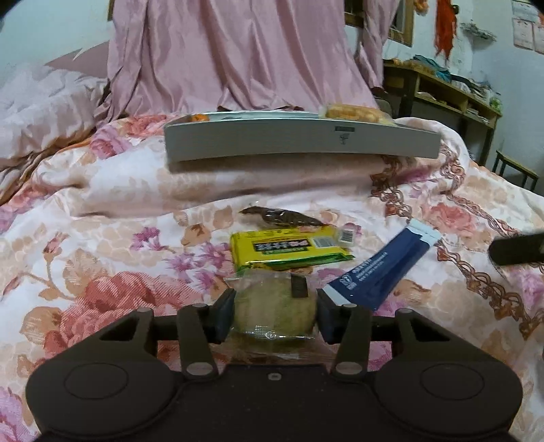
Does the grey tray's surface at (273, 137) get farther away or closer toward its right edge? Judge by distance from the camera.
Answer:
Farther away
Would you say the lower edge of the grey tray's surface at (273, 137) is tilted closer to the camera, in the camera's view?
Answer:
No
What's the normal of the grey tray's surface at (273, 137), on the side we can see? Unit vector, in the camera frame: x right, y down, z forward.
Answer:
(0.20, 0.55, -0.81)
